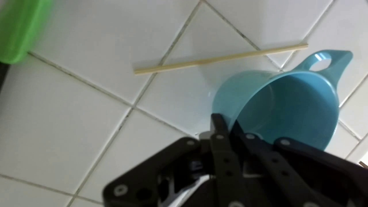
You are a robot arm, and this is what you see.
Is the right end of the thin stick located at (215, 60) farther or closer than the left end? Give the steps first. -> Ends: right (308, 45); left (134, 72)
Axis, left to right (right, down, forward): x=0.96, y=-0.19, z=0.20
Result: Farther.
